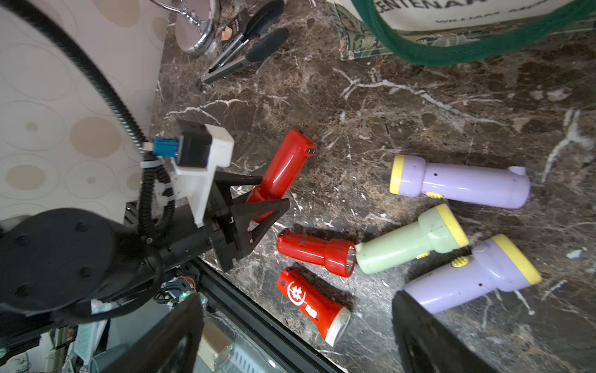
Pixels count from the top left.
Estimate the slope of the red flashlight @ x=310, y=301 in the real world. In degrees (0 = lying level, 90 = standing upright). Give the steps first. Ends: right x=342, y=332; left x=281, y=273
Axis, left to right (right, down, forward): (0.71, 0.36, -0.61)
Up: (-0.49, -0.03, -0.87)
Result: 10 degrees
